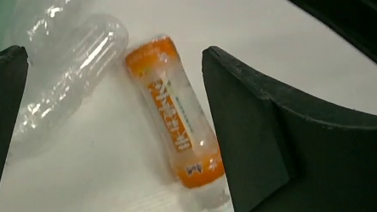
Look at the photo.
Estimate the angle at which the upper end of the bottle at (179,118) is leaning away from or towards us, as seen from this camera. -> Towards by 6 degrees
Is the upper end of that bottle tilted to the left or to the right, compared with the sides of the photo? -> Left
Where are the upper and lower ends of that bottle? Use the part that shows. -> (146,42) and (217,208)
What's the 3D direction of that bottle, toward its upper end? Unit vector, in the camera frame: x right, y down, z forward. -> x=-0.39, y=-0.92, z=-0.07
